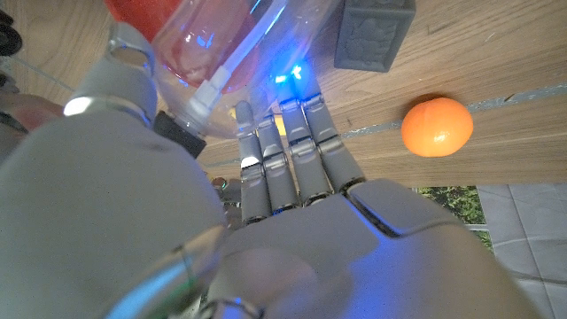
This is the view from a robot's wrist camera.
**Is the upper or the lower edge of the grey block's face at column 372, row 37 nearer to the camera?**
upper

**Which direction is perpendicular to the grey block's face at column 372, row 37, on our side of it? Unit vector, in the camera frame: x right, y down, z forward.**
x=-0.25, y=0.87, z=-0.43

